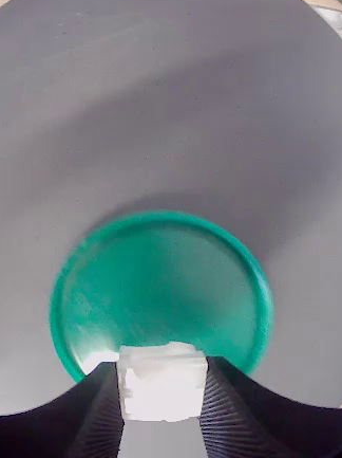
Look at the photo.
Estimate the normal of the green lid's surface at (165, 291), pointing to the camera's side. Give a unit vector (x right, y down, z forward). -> [0.12, -0.04, -0.99]
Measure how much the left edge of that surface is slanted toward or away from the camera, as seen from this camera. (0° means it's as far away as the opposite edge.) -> Toward by 6°.
